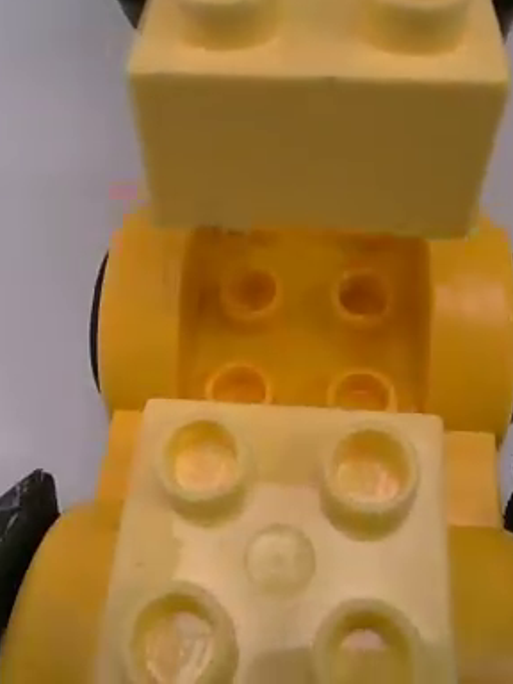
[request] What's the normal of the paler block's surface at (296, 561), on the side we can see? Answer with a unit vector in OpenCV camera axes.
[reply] (-0.07, -0.48, -0.88)
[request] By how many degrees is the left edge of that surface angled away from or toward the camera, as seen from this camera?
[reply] Away from the camera by 1°.
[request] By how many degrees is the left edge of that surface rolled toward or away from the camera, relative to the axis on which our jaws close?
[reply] Away from the camera by 3°.
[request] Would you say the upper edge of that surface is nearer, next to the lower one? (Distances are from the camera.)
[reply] Nope.
